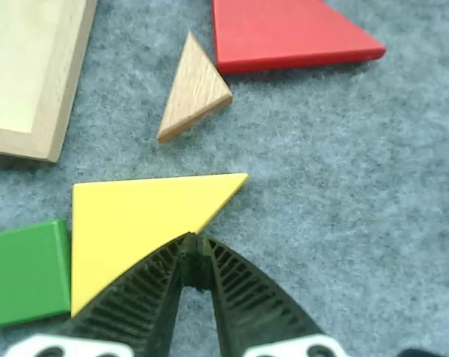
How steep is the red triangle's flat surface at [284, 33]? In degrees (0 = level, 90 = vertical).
3°

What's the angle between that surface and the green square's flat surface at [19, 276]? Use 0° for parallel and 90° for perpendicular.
2°

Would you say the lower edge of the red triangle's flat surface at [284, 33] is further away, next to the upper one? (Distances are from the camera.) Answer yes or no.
no

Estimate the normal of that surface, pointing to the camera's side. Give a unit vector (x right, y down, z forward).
(-0.02, -0.20, -0.98)

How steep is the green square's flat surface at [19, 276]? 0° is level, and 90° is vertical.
1°

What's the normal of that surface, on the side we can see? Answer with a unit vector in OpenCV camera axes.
(-0.01, -0.16, -0.99)

